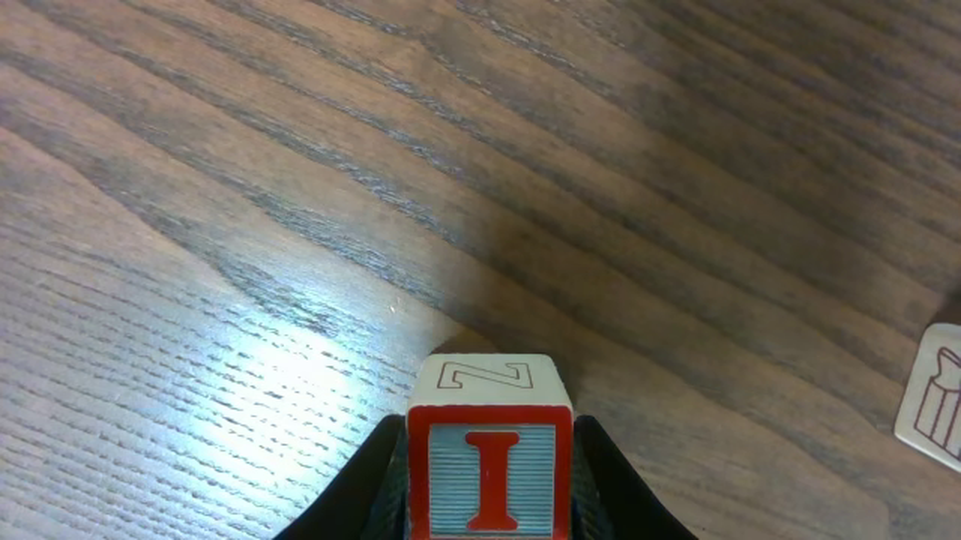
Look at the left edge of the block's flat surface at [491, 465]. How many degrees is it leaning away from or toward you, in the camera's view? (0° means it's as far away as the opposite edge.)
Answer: 1 degree toward
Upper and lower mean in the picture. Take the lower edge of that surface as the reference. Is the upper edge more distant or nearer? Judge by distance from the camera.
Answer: nearer
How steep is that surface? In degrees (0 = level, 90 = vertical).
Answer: 1 degree
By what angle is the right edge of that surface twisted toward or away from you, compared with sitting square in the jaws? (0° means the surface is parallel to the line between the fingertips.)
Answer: 1 degree away
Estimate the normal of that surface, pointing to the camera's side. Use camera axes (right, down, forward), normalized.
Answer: (0.00, 0.10, -1.00)
